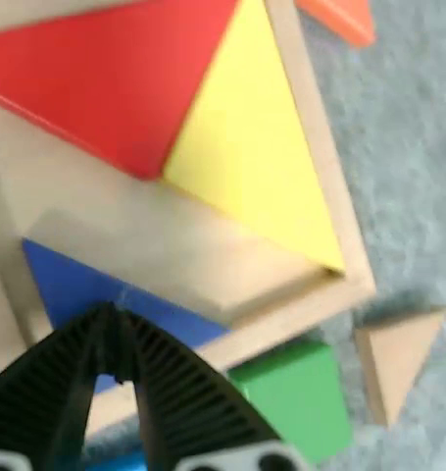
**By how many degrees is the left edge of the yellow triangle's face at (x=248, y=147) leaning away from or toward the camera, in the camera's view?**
Toward by 28°.

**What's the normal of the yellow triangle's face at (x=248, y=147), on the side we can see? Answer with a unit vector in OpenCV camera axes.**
[0.42, 0.07, -0.90]

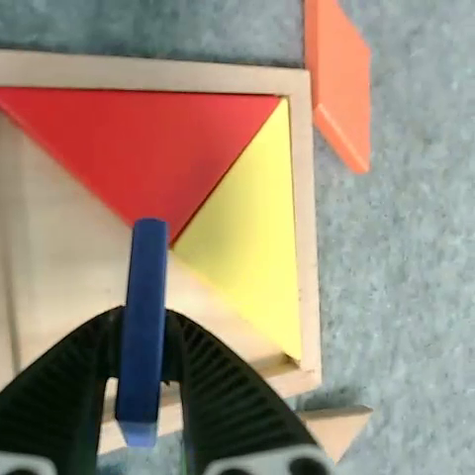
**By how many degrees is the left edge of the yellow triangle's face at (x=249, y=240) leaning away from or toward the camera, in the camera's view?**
Toward by 35°.

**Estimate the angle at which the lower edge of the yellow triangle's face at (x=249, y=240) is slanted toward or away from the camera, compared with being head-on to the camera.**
Away by 3°.

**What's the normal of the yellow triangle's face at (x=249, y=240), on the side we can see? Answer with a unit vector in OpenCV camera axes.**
[0.55, 0.04, -0.84]

